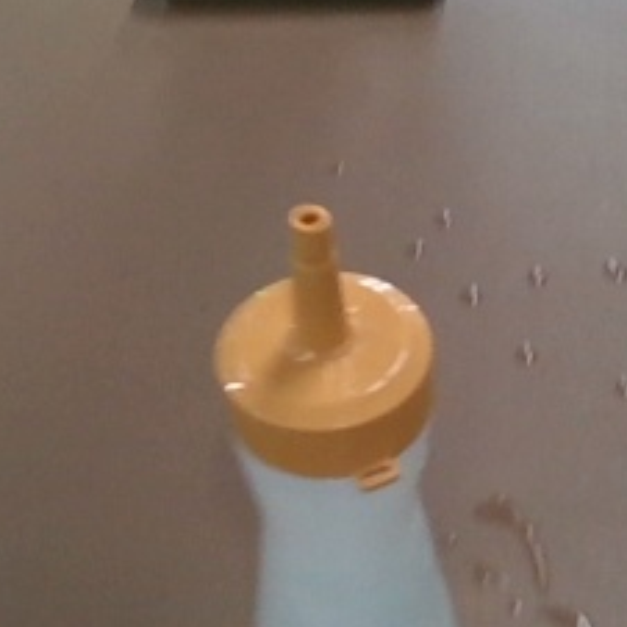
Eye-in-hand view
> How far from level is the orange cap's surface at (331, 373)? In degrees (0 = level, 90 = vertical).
13 degrees
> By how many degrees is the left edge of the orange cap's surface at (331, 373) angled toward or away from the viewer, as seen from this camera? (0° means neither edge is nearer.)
1 degree away from the viewer
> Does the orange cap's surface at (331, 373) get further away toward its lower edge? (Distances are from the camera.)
no
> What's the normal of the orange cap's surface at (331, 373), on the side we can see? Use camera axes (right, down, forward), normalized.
x=-0.03, y=-0.53, z=-0.85
